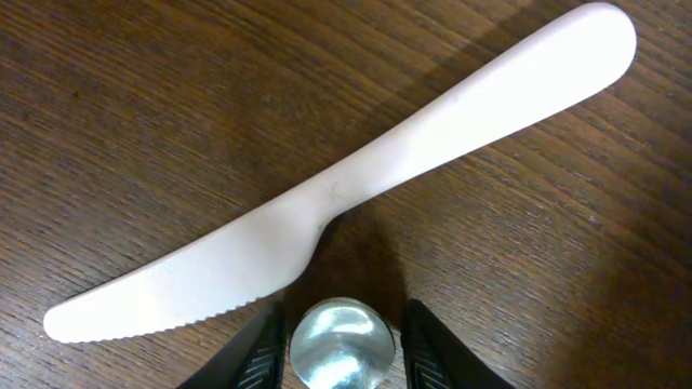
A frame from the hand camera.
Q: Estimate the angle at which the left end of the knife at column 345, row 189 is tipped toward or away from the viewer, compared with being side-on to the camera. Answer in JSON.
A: {"direction": "away", "degrees": 4}
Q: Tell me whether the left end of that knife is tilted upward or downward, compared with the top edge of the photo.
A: down
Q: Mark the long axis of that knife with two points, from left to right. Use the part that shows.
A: column 64, row 362 and column 628, row 17
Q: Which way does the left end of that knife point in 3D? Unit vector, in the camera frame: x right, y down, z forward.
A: (-0.85, 0.52, 0.04)
